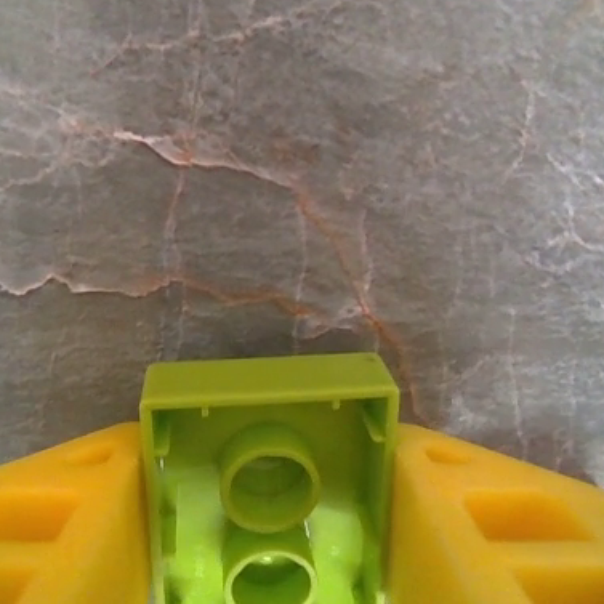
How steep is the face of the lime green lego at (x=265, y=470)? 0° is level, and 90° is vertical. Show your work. Normal (right, down, forward): x=0.14, y=0.34, z=-0.93
Up: x=0.14, y=0.40, z=-0.91
Result: 4°.
